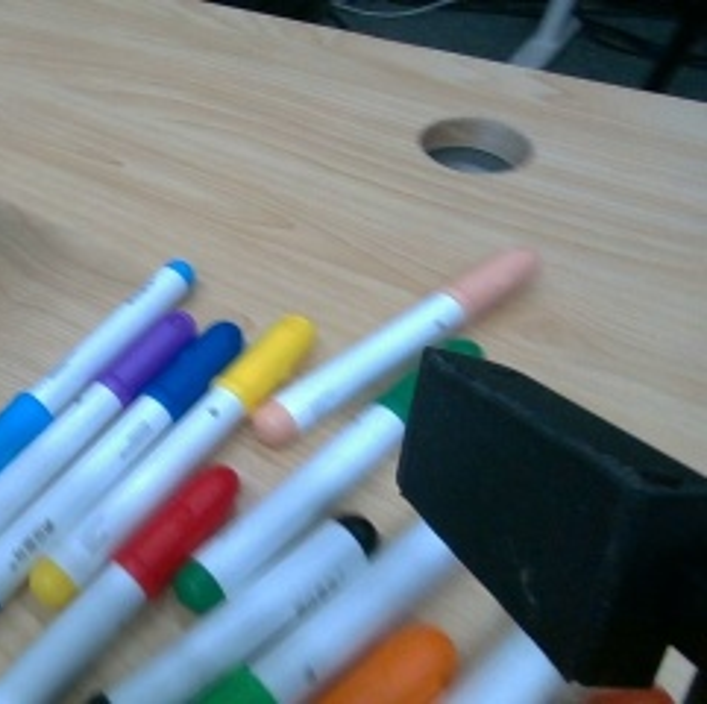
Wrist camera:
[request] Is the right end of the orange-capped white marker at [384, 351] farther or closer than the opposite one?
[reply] Farther
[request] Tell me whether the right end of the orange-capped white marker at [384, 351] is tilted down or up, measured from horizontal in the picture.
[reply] Up
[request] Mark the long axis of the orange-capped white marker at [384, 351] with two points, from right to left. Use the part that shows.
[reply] [535, 253] and [256, 434]
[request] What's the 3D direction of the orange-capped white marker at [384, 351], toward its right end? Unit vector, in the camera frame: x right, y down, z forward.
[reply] (0.68, -0.47, 0.57)
